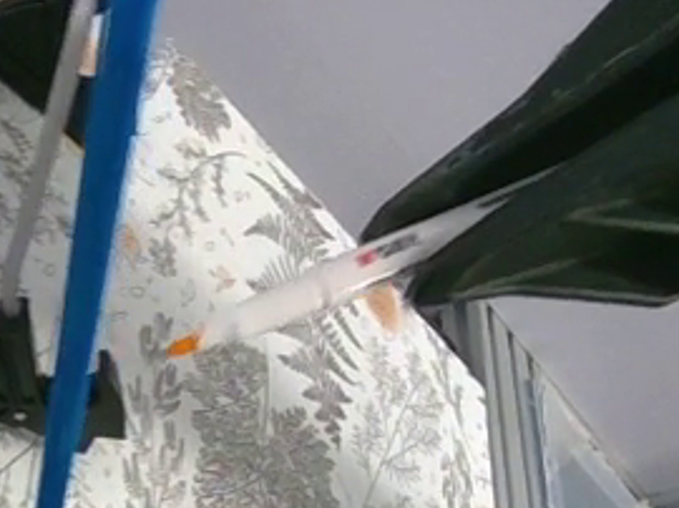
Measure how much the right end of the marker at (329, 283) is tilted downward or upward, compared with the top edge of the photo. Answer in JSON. {"direction": "up", "degrees": 25}
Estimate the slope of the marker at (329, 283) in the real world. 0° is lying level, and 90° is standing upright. 44°
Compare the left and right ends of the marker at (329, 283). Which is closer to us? left
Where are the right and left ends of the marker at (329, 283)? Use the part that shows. (502, 204) and (168, 357)
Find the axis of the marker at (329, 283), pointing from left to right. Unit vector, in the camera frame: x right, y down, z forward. (0.84, -0.37, 0.39)
